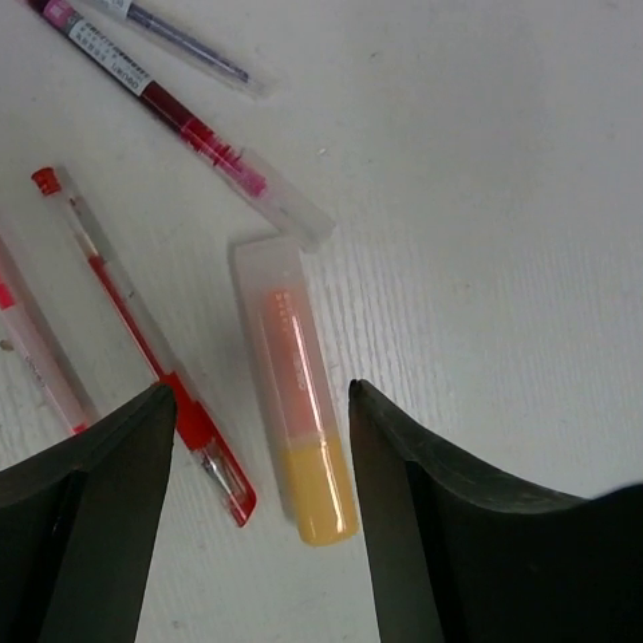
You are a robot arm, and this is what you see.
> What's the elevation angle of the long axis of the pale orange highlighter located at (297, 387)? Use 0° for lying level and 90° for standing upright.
6 deg
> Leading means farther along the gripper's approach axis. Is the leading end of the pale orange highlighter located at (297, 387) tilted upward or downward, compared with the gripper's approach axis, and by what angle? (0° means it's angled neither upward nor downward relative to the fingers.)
43 deg up
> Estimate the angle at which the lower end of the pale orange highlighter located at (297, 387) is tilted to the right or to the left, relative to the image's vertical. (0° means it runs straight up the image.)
13 deg right
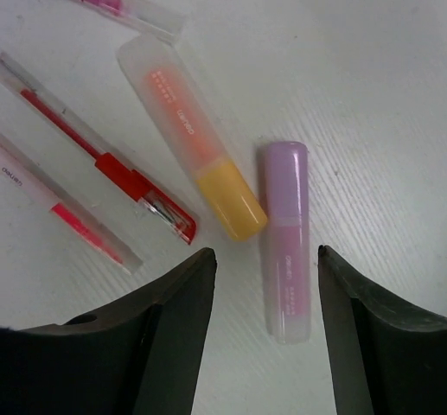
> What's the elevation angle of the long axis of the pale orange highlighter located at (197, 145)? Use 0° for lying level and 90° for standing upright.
6 deg
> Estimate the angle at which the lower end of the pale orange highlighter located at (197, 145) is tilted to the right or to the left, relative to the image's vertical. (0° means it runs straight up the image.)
32 deg right
